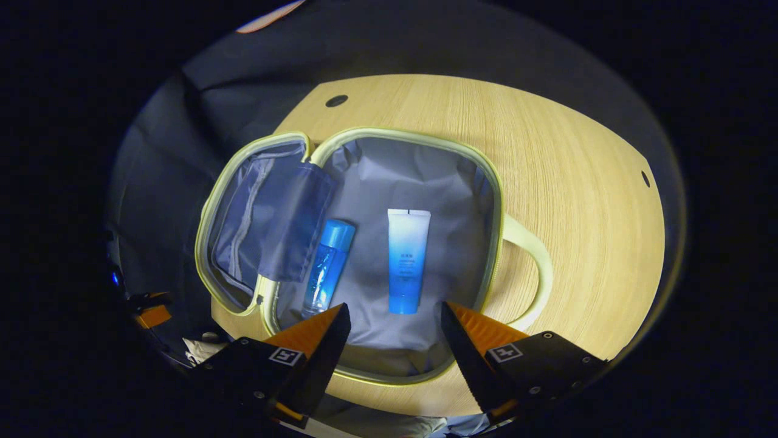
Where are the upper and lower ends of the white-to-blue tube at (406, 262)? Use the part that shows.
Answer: (410, 209) and (402, 314)
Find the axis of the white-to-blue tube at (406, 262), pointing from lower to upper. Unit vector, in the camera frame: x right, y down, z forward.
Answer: x=0.08, y=-0.95, z=0.30
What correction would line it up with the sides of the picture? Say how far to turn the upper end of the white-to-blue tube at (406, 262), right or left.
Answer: Turn it 4° left
